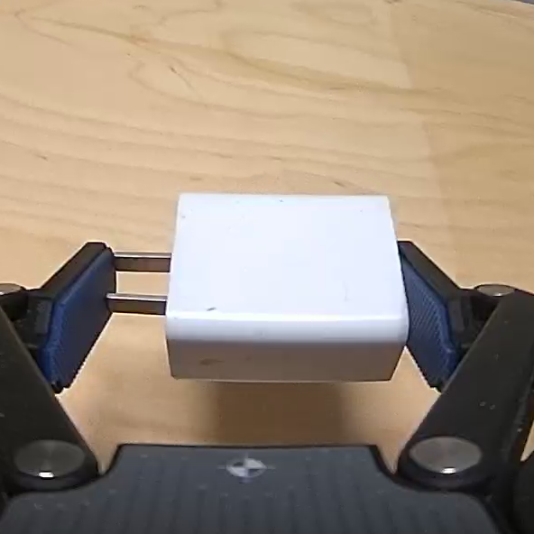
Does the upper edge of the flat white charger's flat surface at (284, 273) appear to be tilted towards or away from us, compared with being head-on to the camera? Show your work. Normal (right, down, forward): [-0.01, -0.65, -0.76]
Result: Away from us.
